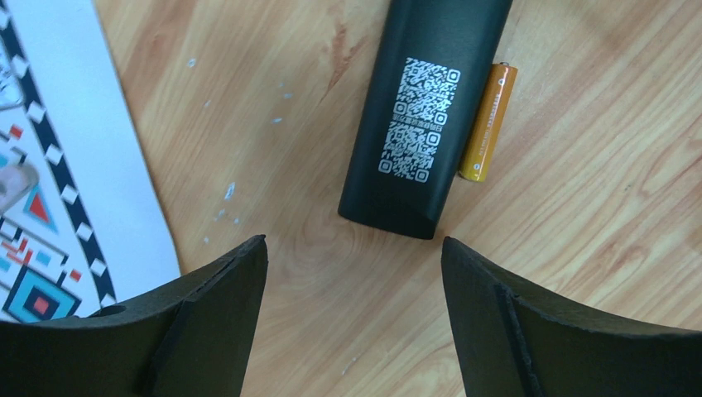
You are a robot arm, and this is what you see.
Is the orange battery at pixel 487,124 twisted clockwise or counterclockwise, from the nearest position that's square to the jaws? Clockwise
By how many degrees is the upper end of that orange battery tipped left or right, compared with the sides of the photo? Right by 17 degrees
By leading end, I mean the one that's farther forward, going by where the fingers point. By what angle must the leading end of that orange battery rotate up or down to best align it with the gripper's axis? Turn it down by 56 degrees
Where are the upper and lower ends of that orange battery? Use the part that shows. 506,63 and 470,179
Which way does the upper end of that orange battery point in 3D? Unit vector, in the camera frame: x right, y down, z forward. x=0.20, y=-0.94, z=-0.28
